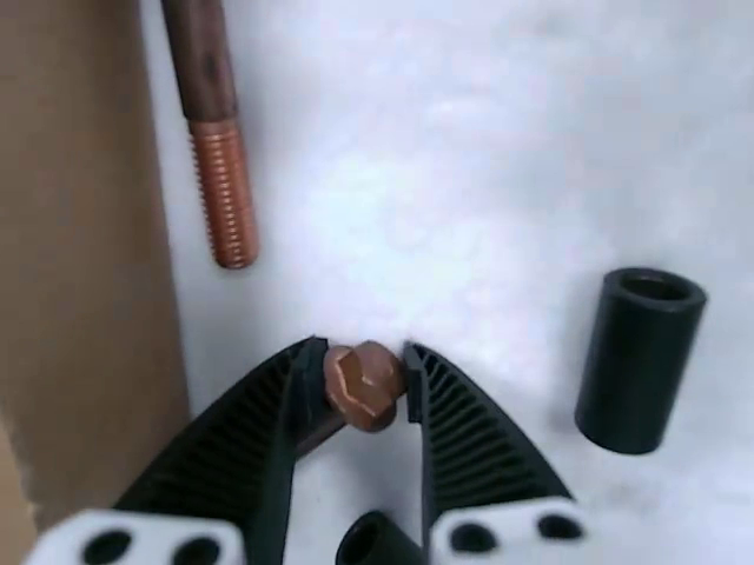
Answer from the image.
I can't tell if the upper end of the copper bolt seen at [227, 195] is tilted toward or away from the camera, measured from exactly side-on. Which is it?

toward

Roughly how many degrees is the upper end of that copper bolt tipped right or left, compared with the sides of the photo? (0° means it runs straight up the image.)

left by 10°

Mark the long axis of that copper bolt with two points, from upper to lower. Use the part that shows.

[214, 119] and [240, 268]

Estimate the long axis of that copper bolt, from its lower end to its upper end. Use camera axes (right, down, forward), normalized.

[-0.04, -0.90, -0.44]

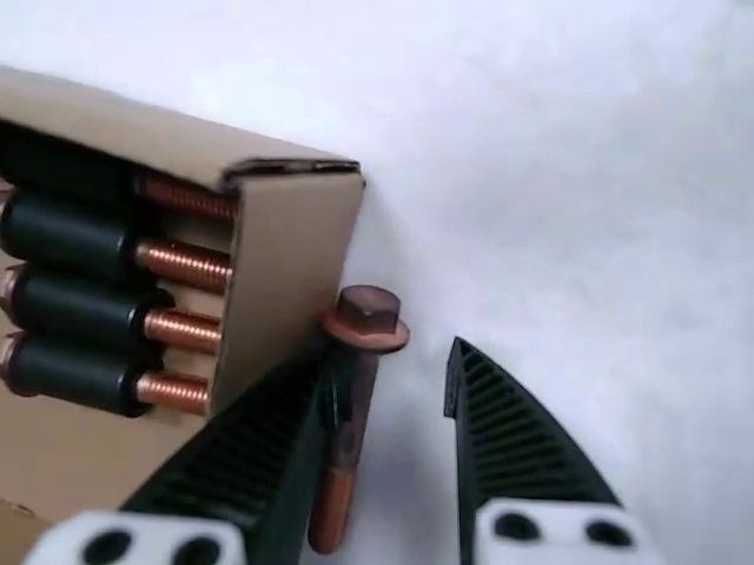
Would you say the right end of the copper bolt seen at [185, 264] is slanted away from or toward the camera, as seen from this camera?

toward

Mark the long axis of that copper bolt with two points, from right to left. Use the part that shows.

[231, 276] and [136, 250]

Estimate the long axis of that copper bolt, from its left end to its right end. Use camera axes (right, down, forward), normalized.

[0.96, 0.26, -0.10]

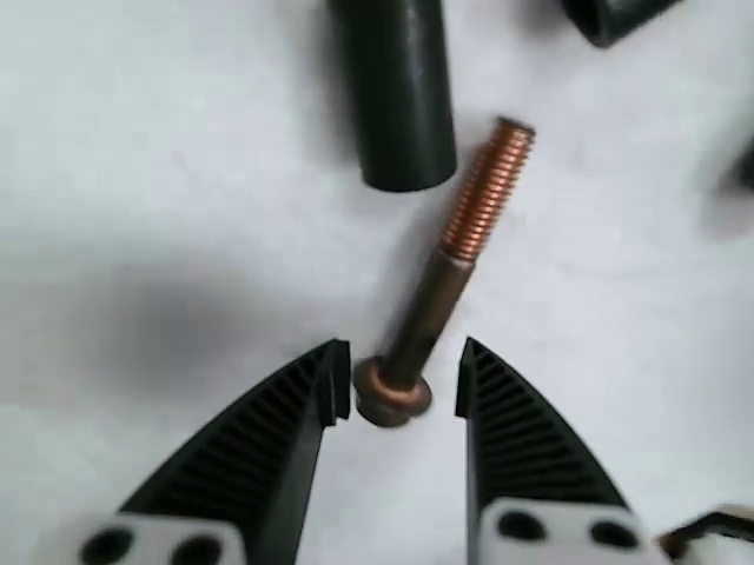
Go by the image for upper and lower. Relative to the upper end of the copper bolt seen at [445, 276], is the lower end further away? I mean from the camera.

yes

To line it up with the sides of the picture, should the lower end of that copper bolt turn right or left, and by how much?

turn it right by 25°

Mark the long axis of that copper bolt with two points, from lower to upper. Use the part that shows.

[377, 424] and [517, 122]

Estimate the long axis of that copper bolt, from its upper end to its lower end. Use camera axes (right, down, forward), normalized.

[-0.33, 0.83, 0.45]

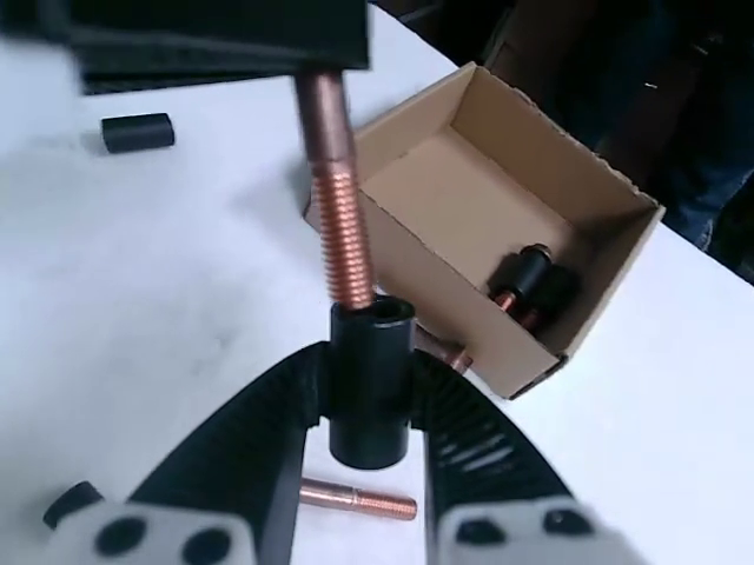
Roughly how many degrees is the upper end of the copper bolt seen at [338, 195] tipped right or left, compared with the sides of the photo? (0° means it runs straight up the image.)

left by 9°

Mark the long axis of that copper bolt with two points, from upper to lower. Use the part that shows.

[317, 72] and [356, 309]

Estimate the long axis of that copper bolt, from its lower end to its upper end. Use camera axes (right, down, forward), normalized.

[-0.14, -0.95, -0.28]

